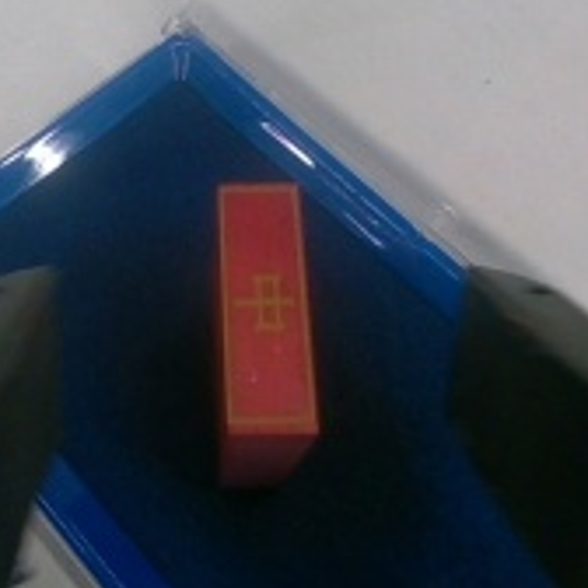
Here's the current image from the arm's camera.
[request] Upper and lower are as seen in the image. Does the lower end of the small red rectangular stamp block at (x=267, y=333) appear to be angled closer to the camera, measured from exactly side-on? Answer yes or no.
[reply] Yes
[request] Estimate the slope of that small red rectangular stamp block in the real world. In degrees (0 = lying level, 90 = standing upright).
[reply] 1°
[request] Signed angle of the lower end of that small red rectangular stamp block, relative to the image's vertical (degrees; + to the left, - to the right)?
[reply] -3
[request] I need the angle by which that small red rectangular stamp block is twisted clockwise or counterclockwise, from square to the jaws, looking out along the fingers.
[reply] CCW by 1°
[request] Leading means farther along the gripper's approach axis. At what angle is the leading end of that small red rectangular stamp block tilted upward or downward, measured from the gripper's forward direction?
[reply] Up by 50°
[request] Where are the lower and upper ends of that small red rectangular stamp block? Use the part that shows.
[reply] (x=275, y=484) and (x=258, y=186)
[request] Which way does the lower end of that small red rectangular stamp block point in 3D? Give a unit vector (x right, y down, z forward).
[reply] x=0.07, y=0.93, z=-0.35
